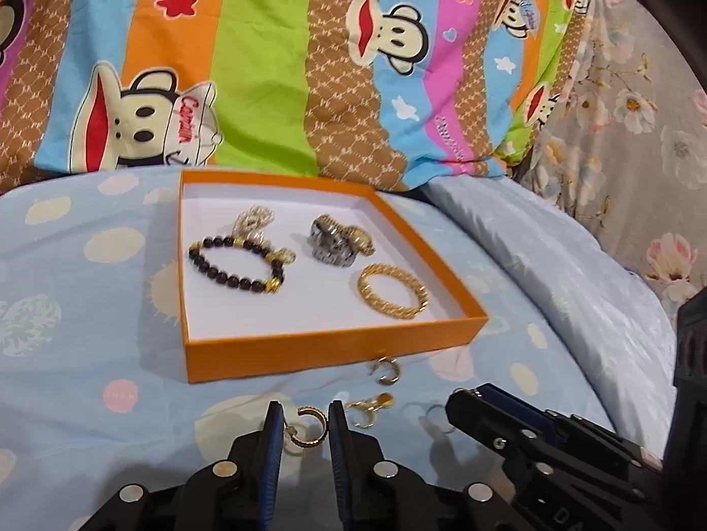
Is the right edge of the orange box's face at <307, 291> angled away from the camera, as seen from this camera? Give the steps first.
Normal (right, down, forward): [0.35, -0.77, -0.53]
Result: yes
